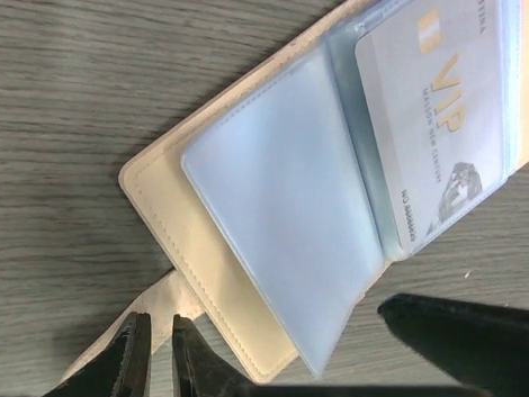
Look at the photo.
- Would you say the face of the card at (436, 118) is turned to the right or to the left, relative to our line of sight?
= Right.
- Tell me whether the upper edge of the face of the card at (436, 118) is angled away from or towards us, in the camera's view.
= Towards.
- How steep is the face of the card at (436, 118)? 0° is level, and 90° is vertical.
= 2°.
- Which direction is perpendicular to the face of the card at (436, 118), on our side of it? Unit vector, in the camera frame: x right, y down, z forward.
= [0.55, 0.25, -0.80]
